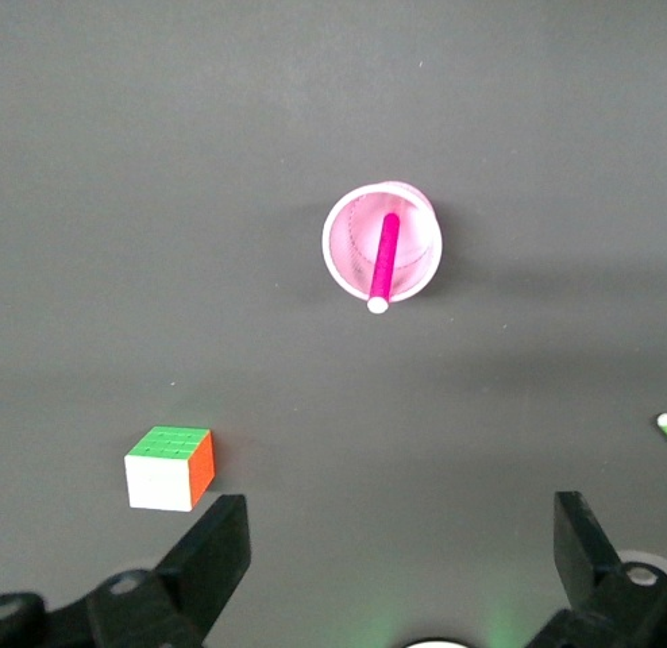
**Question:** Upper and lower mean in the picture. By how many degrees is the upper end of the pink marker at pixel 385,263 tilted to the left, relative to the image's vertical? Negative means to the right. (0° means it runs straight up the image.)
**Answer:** -9

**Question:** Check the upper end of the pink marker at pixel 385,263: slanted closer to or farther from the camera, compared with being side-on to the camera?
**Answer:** Farther.

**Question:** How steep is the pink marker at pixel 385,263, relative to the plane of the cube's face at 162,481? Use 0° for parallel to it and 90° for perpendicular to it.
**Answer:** 53 degrees.

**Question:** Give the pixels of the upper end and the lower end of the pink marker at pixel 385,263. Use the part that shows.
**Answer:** 393,213 and 377,313

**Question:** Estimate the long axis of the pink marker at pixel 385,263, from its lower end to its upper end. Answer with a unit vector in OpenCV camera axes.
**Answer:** [0.17, -0.81, 0.55]

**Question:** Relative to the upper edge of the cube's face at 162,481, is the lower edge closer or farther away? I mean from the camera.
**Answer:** Farther away.

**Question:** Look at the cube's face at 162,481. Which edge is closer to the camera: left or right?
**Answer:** Right.

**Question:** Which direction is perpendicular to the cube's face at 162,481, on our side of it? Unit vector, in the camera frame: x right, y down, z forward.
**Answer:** [-0.16, 0.31, -0.94]

